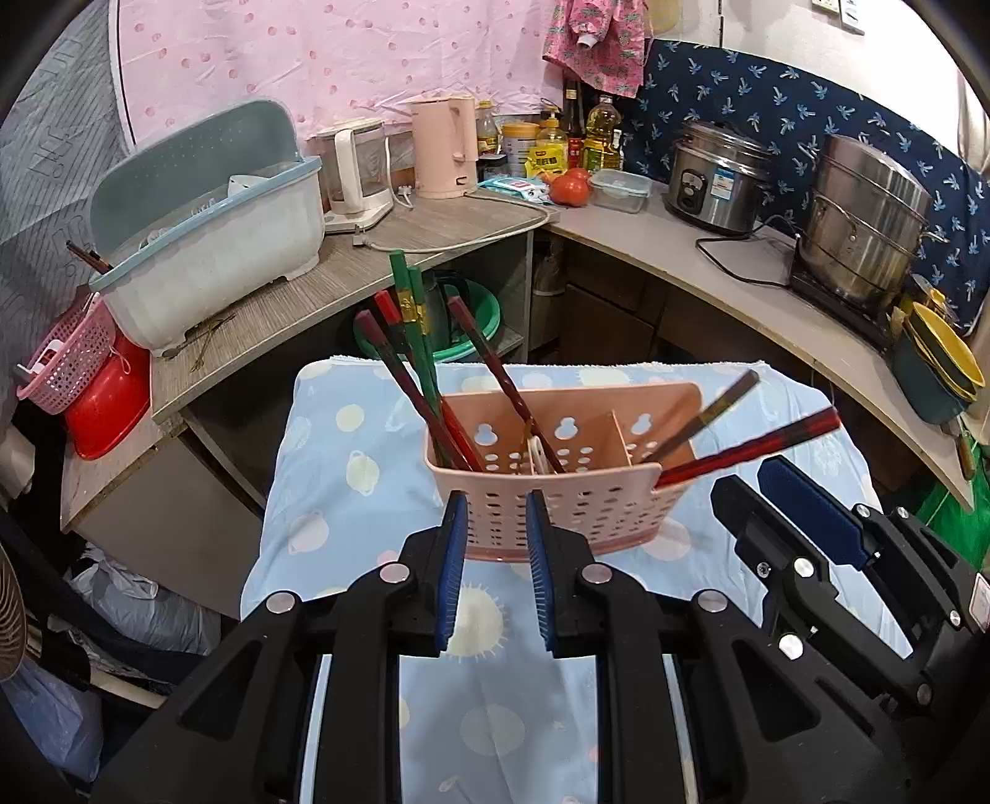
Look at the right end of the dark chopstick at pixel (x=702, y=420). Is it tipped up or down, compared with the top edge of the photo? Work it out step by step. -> Ends: right (x=757, y=373); left (x=644, y=464)
Result: Up.
